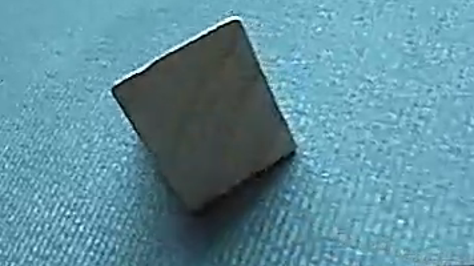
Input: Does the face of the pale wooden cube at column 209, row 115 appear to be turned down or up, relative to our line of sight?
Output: Down.
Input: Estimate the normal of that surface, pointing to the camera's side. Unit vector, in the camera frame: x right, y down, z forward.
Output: (0.35, 0.56, -0.75)
